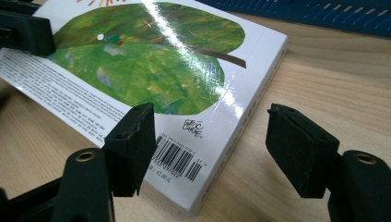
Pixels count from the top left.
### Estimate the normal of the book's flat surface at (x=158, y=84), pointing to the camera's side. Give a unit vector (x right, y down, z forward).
(-0.11, -0.36, -0.93)

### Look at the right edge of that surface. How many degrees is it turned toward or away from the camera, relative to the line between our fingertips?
toward by 7 degrees

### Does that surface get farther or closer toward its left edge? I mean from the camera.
farther

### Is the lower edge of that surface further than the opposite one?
no

